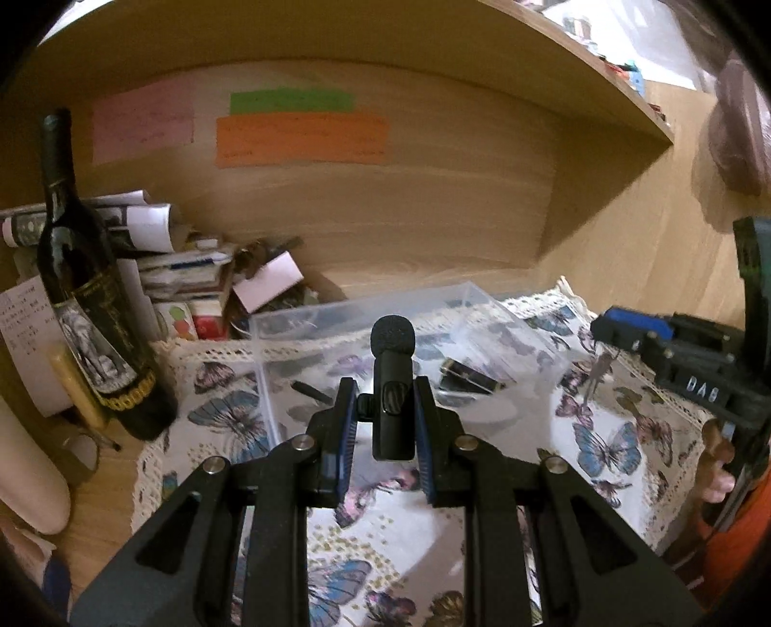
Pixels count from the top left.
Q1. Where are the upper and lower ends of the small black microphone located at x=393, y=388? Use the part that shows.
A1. x=394, y=315 and x=392, y=460

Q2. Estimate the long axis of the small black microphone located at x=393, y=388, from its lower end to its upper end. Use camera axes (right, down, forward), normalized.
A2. [0.02, -0.83, 0.55]

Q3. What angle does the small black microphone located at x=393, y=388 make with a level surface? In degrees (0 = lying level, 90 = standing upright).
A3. 22 degrees

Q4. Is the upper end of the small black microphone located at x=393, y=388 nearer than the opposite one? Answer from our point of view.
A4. No

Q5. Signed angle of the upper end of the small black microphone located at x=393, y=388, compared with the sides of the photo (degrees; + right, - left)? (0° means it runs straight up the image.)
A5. 1

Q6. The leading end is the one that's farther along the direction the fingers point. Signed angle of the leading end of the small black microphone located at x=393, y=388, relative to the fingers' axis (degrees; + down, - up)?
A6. -41

